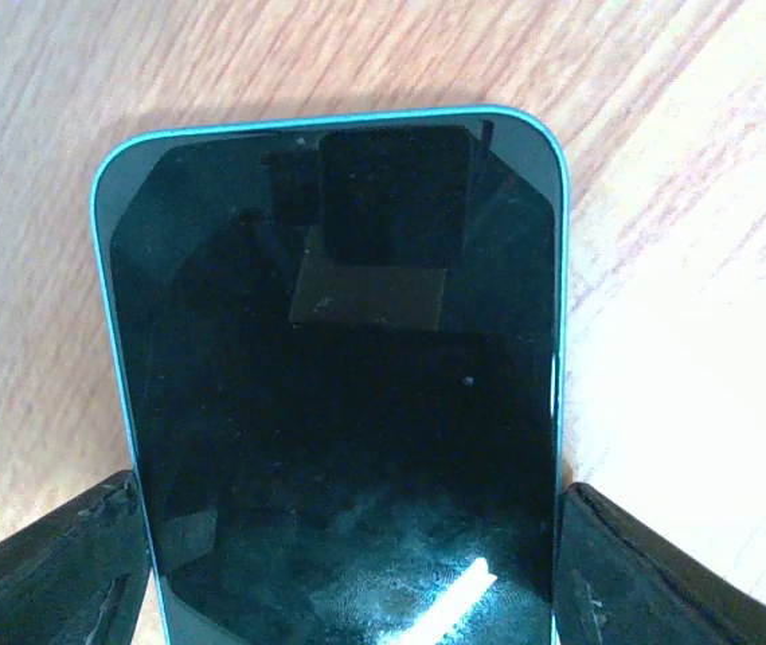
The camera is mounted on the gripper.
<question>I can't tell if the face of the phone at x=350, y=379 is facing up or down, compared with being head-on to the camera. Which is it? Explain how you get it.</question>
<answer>Normal (right, down, forward): [-0.01, 0.21, -0.98]
Result: Down</answer>
